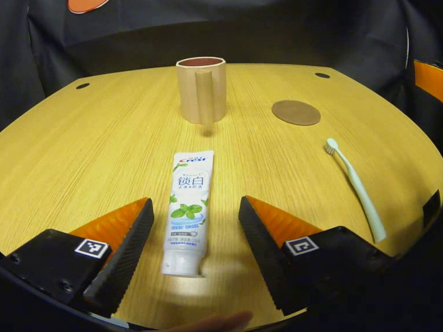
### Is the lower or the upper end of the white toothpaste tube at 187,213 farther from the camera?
upper

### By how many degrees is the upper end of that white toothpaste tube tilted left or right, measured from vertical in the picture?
7° right

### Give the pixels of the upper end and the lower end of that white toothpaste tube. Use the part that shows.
195,149 and 179,276

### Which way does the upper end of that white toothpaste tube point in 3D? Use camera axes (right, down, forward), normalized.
[-0.04, -0.73, 0.68]

